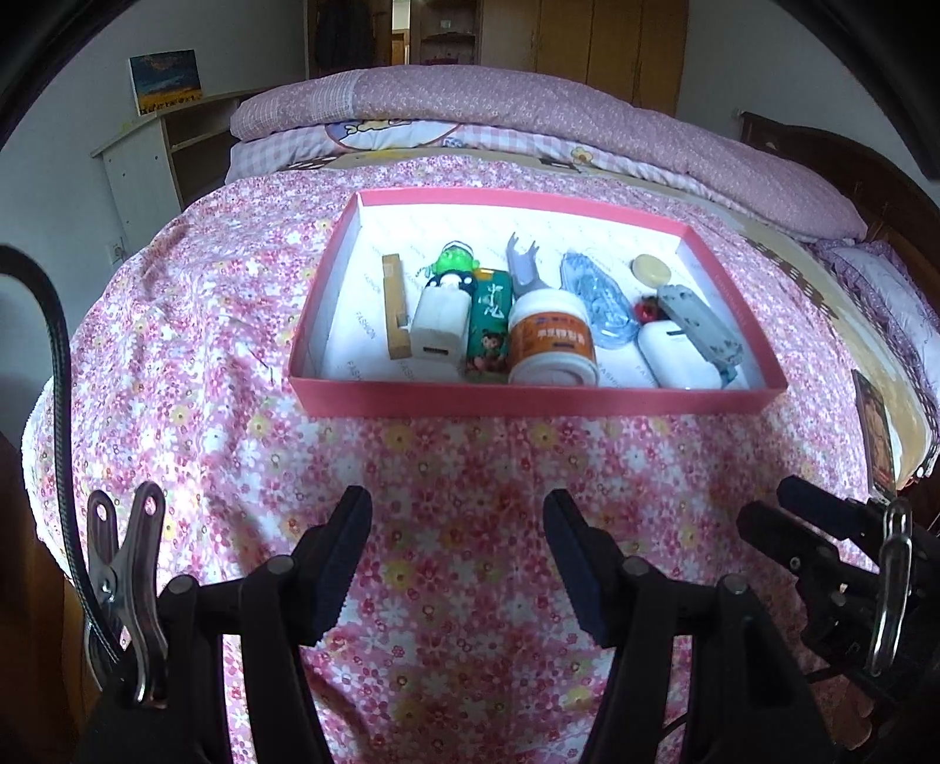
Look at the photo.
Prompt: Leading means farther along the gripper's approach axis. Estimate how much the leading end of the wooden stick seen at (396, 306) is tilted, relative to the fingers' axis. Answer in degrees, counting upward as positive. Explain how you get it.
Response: Ends: upper (391, 254); lower (401, 358)
Axis, lower to upper (right, down, forward): (-0.19, -0.85, 0.49)
Fingers: (-0.05, -0.21, 0.98)
Result: 48

